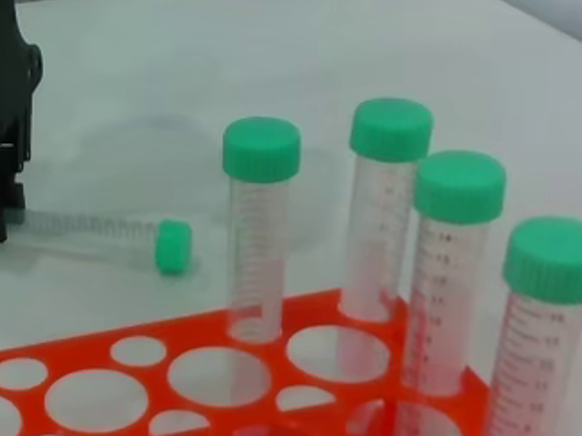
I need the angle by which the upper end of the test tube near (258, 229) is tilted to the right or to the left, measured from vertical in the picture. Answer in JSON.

{"direction": "right", "degrees": 2}

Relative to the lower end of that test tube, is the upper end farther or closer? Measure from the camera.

closer

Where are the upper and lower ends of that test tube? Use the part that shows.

(262, 117) and (255, 342)

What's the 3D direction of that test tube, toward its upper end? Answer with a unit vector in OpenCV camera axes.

[0.04, -0.79, -0.61]

